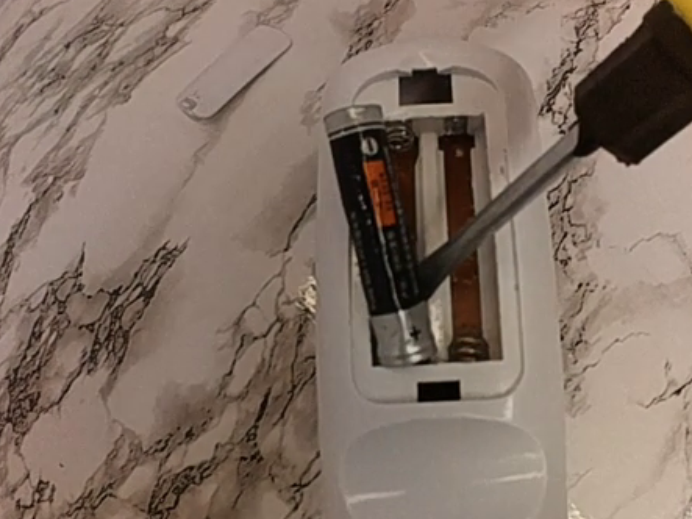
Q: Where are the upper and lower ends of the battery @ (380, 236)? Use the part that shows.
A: (351, 106) and (412, 365)
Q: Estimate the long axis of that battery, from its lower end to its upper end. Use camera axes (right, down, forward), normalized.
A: [-0.22, -0.96, 0.16]
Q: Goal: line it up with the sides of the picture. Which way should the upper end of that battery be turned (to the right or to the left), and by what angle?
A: Turn it right by 13 deg
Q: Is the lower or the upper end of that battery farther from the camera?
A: Upper
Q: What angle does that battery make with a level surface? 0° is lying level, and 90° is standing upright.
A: 13 deg
